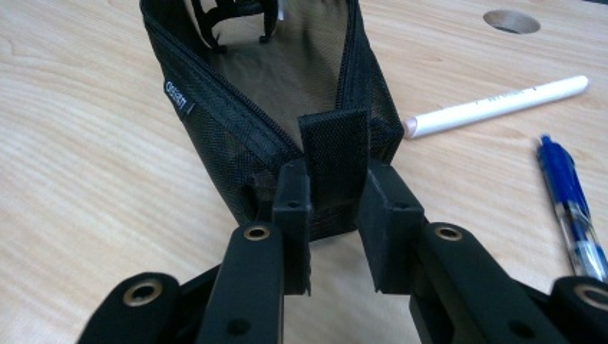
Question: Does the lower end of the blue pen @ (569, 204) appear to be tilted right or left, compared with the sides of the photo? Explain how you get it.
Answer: Ends: lower (594, 281); upper (547, 135)
Result: Right

